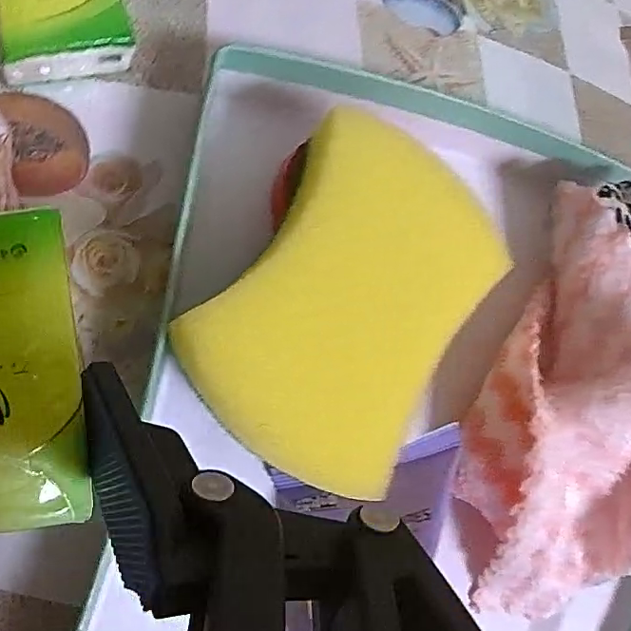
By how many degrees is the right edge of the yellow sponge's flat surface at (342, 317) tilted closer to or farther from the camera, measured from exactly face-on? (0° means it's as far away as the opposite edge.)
20° farther from the camera

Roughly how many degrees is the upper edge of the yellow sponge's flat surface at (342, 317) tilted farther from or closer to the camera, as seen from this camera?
8° closer to the camera

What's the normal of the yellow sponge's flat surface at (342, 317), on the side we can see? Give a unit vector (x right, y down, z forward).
(0.29, 0.12, -0.95)

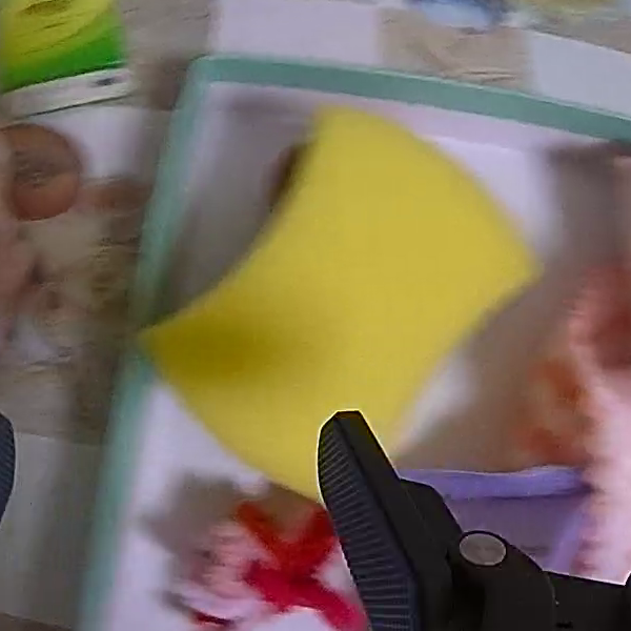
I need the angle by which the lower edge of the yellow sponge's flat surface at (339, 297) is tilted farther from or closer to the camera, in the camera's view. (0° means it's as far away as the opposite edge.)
2° closer to the camera

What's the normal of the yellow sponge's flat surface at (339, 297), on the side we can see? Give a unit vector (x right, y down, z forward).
(0.07, 0.00, -1.00)

